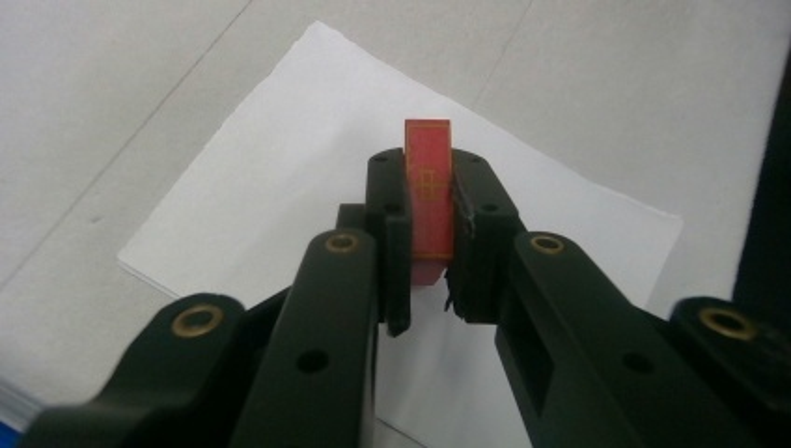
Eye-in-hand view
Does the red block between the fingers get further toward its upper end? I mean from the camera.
yep
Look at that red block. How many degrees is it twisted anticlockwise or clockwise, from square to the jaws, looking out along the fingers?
anticlockwise by 2°
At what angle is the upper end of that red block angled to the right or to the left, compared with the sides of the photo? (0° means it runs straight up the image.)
to the left by 2°
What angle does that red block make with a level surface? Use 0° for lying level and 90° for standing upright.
8°
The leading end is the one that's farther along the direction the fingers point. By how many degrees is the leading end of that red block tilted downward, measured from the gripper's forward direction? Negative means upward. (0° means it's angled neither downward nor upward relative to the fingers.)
-63
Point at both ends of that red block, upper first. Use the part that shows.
(427, 119) and (434, 284)
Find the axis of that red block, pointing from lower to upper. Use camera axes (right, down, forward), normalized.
(-0.03, -0.99, 0.16)
